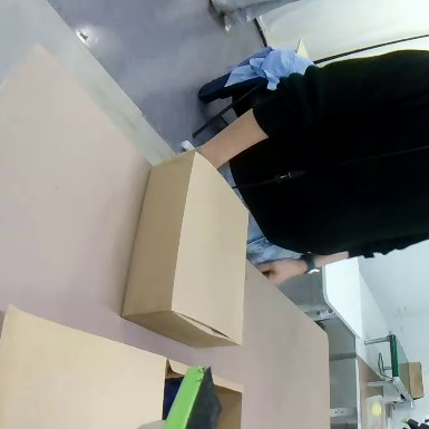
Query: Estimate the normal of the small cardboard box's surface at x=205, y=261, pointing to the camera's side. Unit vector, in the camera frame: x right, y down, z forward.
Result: x=0.85, y=-0.20, z=-0.49
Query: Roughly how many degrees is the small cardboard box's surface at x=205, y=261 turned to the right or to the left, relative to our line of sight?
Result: 58° right
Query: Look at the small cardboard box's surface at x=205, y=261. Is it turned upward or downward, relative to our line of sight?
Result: up
